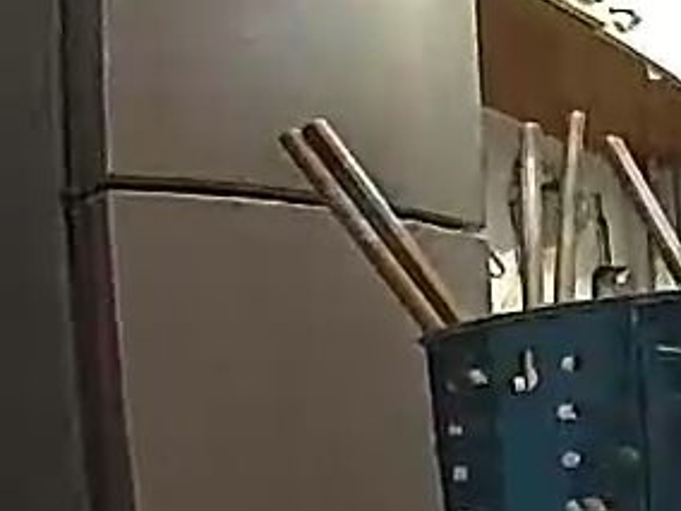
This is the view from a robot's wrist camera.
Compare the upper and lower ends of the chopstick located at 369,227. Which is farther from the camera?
upper
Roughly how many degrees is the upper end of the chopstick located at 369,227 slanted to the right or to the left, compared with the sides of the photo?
38 degrees left
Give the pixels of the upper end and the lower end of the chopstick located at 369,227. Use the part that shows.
289,127 and 449,329
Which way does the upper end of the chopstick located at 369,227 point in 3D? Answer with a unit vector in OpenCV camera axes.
x=-0.59, y=-0.78, z=0.22
